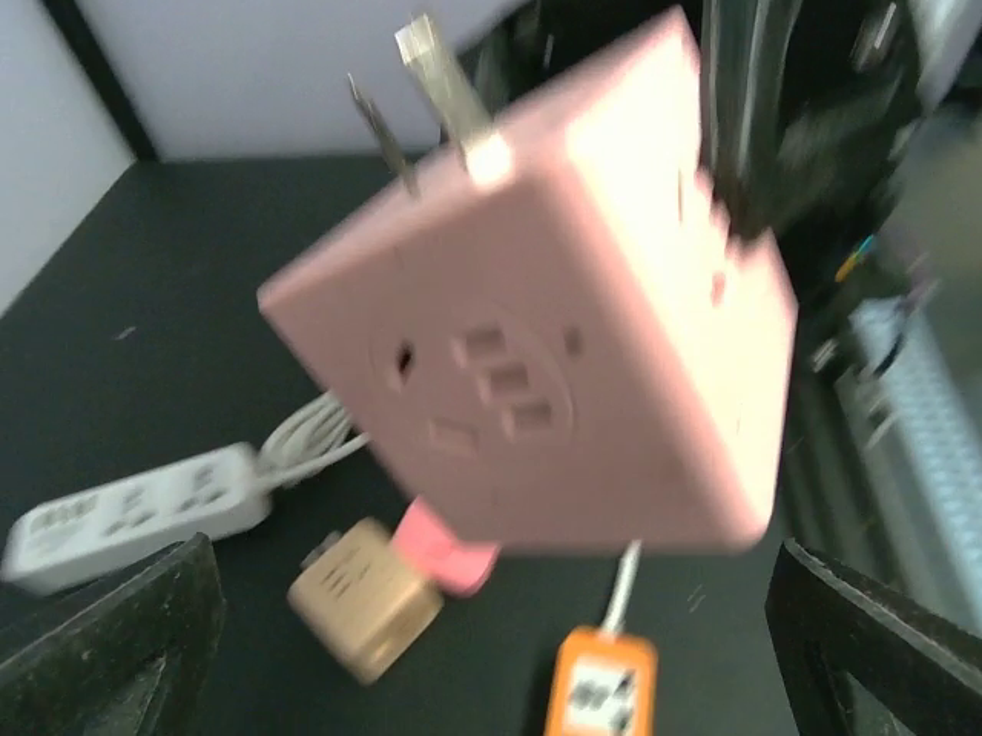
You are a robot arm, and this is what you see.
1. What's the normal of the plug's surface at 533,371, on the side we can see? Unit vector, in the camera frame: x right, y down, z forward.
[-0.41, 0.59, -0.70]
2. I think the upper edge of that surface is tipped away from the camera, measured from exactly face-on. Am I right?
No.
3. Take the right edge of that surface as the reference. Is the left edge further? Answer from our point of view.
Yes.
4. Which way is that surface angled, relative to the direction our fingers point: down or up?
Down.
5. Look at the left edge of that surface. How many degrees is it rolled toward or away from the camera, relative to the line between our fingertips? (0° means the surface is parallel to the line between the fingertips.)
23 deg away from the camera.
